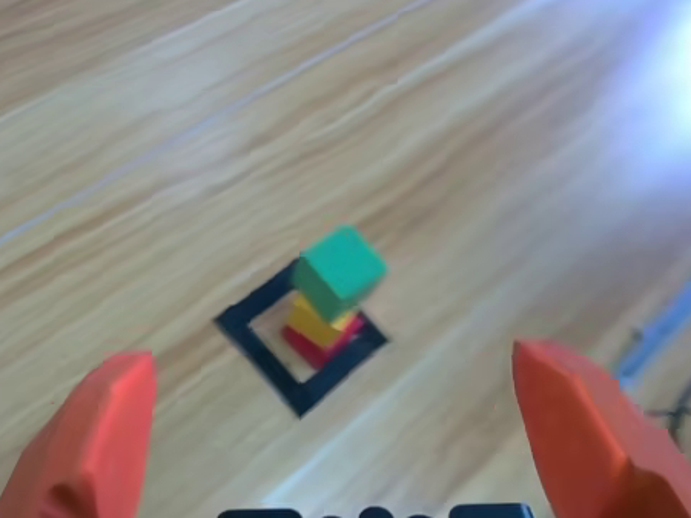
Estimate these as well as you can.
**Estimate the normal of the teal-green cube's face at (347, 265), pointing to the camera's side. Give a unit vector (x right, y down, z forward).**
(0.23, -0.48, -0.85)

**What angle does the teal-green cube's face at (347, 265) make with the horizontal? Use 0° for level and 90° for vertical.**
0 deg.

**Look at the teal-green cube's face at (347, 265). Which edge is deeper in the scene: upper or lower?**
The upper edge.

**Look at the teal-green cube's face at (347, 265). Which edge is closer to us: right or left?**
The left edge.

